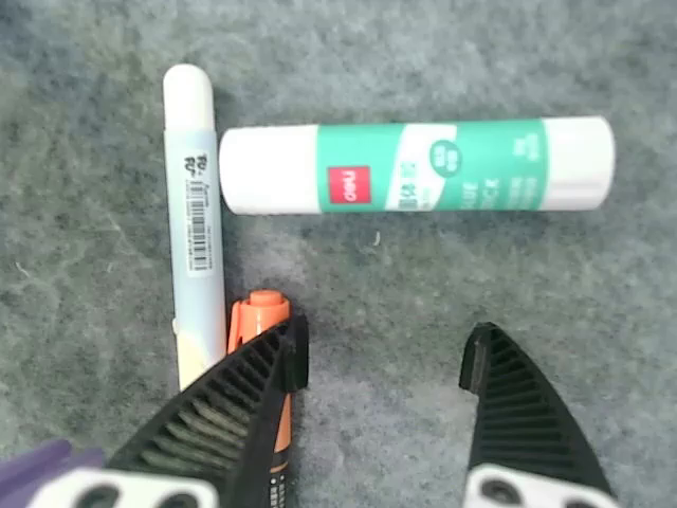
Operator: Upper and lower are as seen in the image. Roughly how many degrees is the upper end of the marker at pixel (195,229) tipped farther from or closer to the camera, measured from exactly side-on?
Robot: closer by 5 deg
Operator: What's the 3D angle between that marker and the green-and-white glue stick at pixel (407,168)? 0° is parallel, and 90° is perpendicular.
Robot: 89 deg
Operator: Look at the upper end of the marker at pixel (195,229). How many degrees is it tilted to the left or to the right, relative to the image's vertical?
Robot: left by 3 deg
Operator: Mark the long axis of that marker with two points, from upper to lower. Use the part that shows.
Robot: (187,64) and (202,386)
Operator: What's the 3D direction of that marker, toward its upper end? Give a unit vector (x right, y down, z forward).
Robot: x=-0.01, y=-0.99, z=-0.13
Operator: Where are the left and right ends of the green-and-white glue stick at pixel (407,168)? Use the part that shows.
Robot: (220,172) and (614,164)
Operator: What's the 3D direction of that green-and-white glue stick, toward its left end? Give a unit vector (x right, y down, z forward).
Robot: x=-0.99, y=0.00, z=0.14
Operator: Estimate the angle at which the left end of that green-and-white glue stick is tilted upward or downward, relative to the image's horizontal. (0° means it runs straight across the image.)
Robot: down by 1 deg
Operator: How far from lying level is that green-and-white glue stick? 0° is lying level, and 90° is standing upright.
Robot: 0 deg
